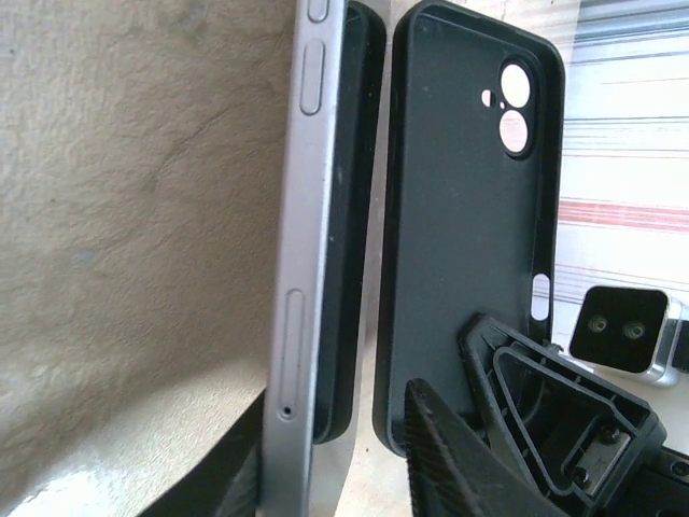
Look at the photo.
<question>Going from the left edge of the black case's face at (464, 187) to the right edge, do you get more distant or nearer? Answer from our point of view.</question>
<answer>More distant</answer>
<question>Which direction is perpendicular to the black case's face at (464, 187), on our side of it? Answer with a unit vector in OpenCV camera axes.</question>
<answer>(0.49, 0.08, -0.87)</answer>
